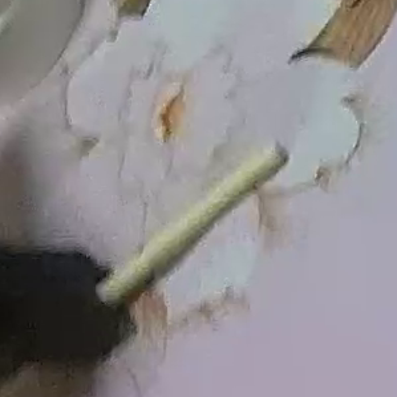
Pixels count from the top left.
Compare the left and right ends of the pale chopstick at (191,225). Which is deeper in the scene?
the left end
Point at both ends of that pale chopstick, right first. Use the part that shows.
(283,148) and (104,305)
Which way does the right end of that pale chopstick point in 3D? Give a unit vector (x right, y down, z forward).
(0.76, -0.60, -0.25)
